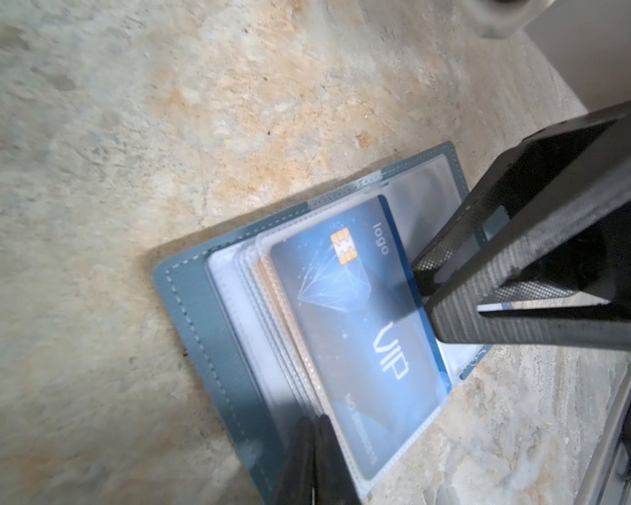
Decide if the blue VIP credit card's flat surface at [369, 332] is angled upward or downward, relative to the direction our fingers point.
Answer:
up
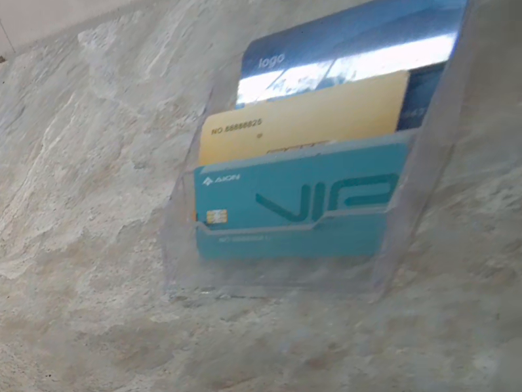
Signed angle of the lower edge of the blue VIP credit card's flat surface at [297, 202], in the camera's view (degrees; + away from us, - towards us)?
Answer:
26
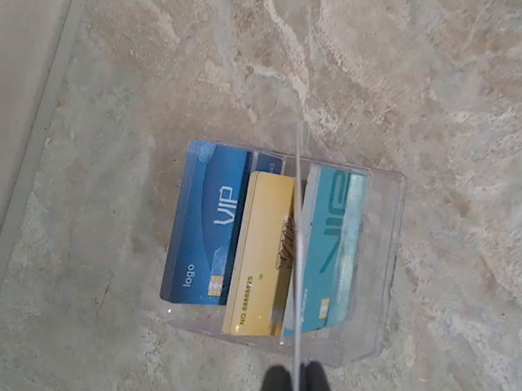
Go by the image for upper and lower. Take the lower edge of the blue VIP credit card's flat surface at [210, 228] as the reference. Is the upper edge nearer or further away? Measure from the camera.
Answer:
nearer
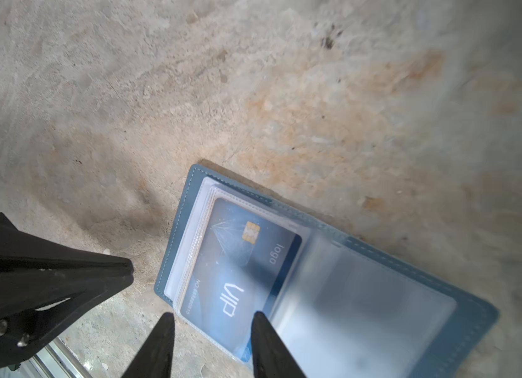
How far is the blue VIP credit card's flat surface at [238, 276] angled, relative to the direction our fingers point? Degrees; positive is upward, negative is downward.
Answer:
21
